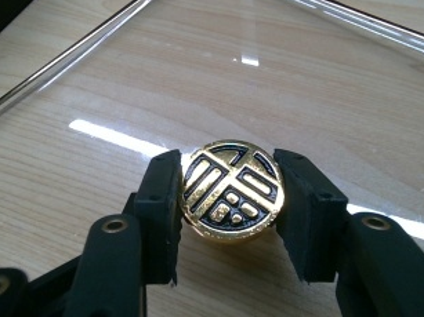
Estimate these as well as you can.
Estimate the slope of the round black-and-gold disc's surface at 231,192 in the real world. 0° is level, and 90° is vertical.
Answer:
3°
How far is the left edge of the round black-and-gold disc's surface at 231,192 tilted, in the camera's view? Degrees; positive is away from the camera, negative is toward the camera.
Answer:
1
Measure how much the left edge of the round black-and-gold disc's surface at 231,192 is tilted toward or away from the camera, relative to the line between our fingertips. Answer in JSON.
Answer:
{"direction": "away", "degrees": 7}
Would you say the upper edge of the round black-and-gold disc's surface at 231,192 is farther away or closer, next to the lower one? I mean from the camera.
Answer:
farther away
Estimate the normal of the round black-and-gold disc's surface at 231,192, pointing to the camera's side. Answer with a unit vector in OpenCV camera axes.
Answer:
x=-0.08, y=-0.43, z=-0.90
